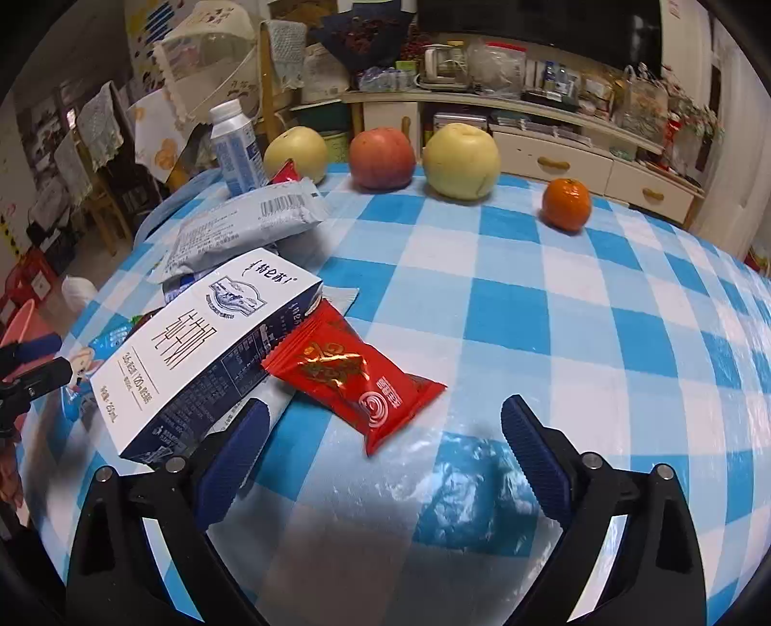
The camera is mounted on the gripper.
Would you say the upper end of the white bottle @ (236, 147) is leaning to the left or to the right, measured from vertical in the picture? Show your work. Ends: upper (223, 102); lower (250, 192)
Result: Left.
